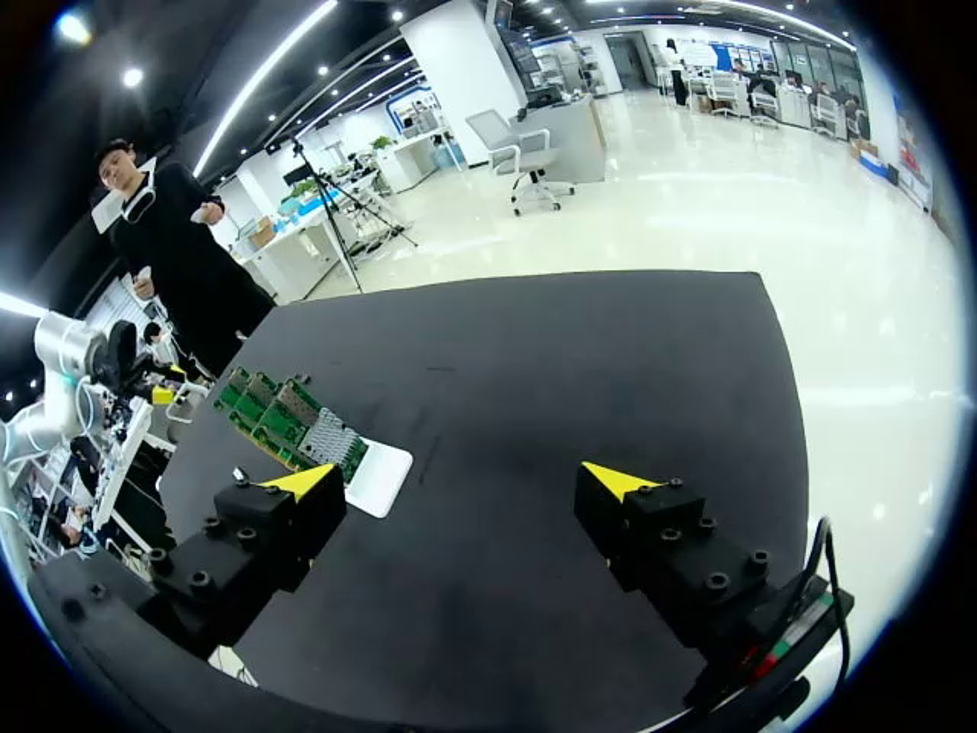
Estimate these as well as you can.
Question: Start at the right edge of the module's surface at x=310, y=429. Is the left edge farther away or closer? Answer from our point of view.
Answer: closer

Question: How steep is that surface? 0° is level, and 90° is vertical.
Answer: 88 deg

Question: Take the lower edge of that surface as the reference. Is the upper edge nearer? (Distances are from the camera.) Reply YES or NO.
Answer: YES

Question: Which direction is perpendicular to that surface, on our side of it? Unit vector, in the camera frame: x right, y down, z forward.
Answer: [0.82, 0.13, -0.56]

